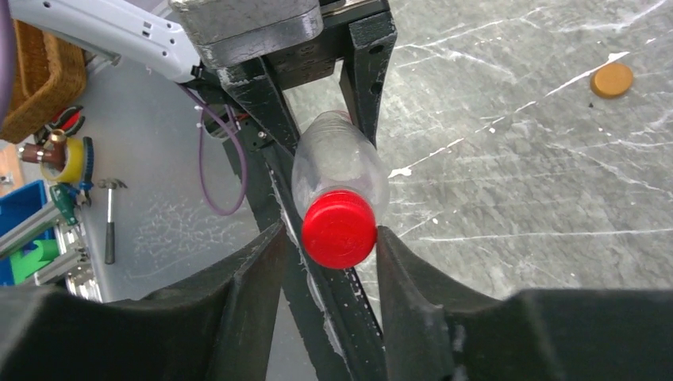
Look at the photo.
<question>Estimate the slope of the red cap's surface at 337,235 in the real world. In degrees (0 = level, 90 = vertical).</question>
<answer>28°.</answer>
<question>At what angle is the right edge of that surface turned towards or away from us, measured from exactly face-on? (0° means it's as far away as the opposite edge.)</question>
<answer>Towards us by 3°.</answer>
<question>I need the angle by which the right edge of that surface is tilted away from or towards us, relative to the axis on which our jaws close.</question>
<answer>Towards us by 2°.</answer>
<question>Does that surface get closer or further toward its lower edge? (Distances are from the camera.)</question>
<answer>Further.</answer>
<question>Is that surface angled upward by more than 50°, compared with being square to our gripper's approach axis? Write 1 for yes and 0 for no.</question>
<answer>0</answer>
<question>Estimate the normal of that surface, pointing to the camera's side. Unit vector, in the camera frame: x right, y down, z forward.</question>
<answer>x=-0.06, y=0.30, z=-0.95</answer>
